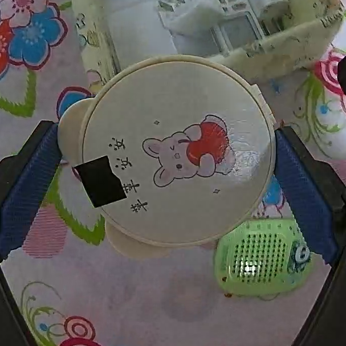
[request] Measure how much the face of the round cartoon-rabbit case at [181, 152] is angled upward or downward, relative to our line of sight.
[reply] Downward by 5°.
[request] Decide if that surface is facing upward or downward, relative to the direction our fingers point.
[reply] Upward.
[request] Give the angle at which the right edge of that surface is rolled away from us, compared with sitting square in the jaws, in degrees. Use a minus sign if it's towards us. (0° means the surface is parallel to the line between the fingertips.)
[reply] -2
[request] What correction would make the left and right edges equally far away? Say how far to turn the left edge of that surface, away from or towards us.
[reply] Turn it away from us by 2°.
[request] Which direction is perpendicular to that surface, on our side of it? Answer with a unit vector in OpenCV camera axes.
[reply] [0.01, 0.14, -0.99]
